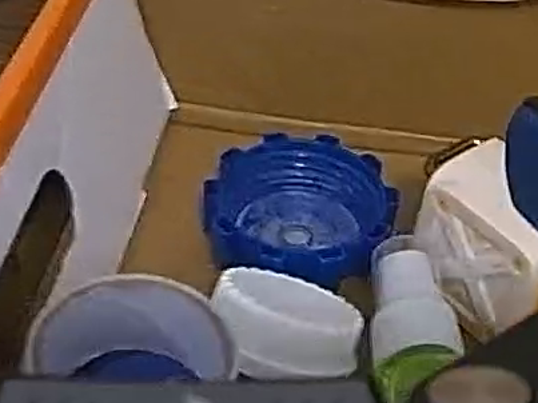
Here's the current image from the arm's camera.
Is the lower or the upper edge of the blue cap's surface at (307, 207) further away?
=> The upper edge.
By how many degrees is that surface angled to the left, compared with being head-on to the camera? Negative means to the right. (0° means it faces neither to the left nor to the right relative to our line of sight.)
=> -6
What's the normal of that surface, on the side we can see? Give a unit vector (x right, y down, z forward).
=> [0.05, -0.72, -0.69]
